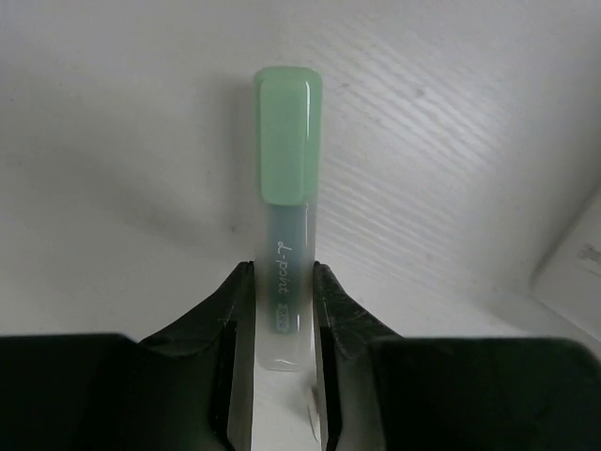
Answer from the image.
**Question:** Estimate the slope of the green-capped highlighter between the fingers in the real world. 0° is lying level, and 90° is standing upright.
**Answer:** 4 degrees

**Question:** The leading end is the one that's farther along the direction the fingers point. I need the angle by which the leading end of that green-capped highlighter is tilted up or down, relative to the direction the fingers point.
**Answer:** 59 degrees up

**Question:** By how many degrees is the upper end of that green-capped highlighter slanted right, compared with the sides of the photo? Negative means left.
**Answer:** 1

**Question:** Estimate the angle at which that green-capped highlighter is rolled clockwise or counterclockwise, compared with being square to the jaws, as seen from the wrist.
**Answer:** 2 degrees clockwise

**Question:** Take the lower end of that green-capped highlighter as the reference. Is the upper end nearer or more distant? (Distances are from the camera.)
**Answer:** nearer

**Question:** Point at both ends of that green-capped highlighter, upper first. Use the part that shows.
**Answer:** (x=288, y=67) and (x=284, y=370)

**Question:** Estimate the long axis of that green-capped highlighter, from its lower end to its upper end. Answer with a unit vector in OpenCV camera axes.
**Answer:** x=0.03, y=-0.94, z=-0.33

